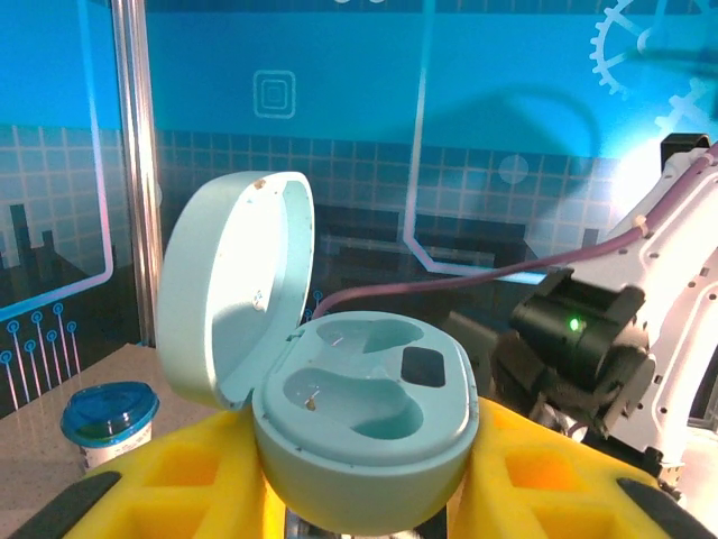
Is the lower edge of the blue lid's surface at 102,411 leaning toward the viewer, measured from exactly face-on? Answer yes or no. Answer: Yes
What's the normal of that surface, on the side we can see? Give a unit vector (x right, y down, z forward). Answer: x=0.11, y=-0.92, z=-0.38
